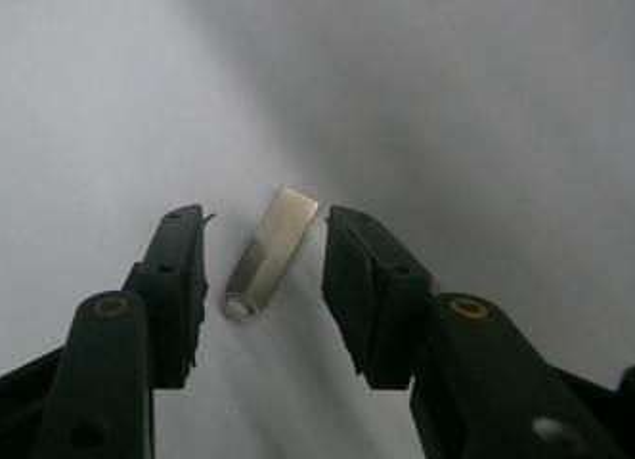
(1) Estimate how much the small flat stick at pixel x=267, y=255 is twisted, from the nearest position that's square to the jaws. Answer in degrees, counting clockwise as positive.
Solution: 32
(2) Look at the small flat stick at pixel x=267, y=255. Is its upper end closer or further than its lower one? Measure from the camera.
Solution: Further.
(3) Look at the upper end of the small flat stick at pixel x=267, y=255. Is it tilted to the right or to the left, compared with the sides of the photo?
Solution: To the right.
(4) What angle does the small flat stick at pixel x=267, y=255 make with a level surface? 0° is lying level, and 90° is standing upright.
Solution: 6°.
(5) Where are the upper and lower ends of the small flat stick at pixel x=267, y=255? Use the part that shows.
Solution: x=300, y=193 and x=233, y=318
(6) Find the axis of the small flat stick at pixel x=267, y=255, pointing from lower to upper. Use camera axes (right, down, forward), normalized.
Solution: (0.44, -0.86, 0.25)
